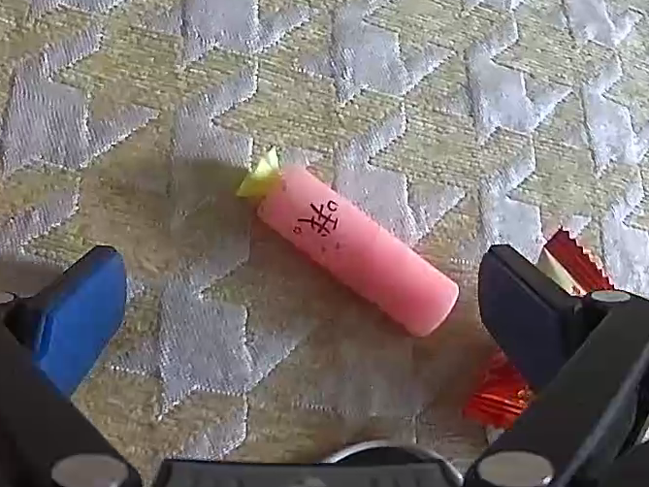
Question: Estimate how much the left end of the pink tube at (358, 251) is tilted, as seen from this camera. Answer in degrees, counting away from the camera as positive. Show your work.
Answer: Ends: left (271, 182); right (445, 318)
Axis, right to left (right, down, forward): [-0.77, -0.62, -0.14]
Result: -11

